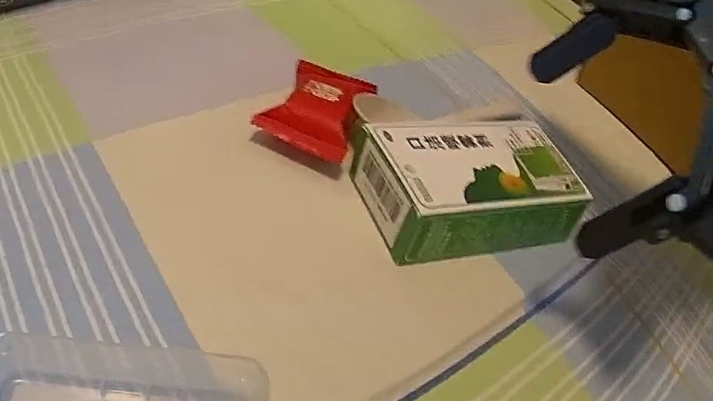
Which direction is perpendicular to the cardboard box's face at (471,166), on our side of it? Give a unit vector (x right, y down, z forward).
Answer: (0.27, -0.70, -0.66)
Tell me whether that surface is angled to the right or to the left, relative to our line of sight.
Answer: right
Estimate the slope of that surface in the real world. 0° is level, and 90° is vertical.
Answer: 1 degree
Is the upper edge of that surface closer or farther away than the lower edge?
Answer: farther away
